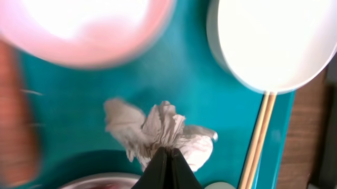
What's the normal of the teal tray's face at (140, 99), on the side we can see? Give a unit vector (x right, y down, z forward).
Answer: (0.21, 0.21, -0.96)
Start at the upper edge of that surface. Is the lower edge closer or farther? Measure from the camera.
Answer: Farther.
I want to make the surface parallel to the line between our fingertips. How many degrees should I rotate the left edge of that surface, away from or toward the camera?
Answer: Turn it 12° away from the camera.
